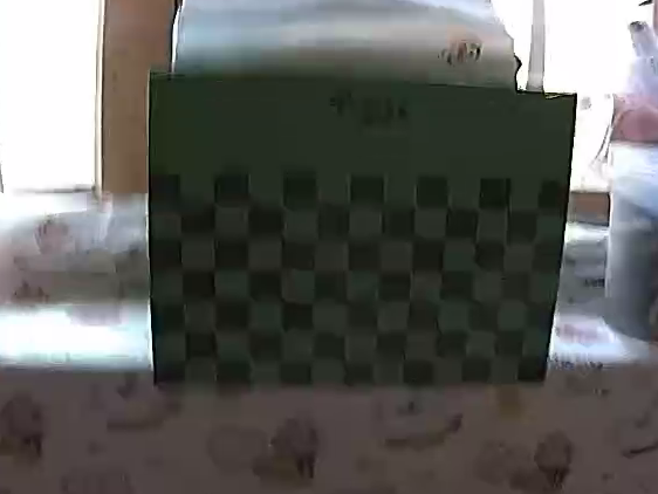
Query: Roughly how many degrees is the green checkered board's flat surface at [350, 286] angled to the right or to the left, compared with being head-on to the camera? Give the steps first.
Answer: Normal (right, down, forward): x=0.11, y=0.24, z=-0.96
Result: 8 degrees right
